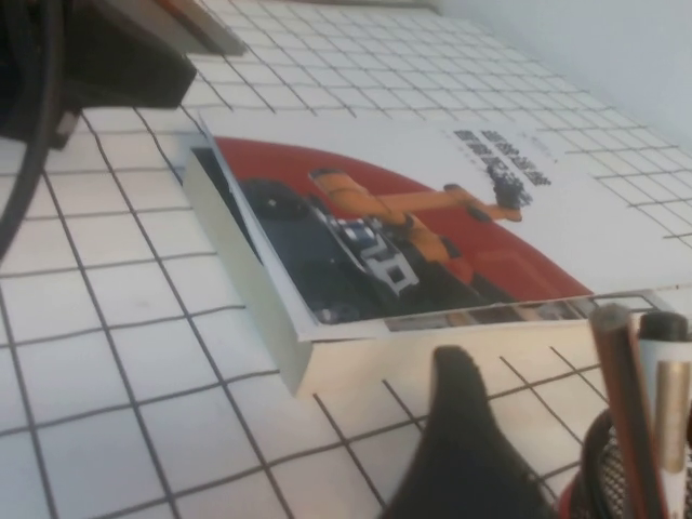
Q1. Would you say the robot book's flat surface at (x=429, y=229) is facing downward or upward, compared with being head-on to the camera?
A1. up

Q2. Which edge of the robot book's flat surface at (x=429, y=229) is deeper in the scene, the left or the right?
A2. right

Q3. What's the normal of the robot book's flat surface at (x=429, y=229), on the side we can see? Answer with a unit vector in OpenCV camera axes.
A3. [0.26, -0.78, -0.57]

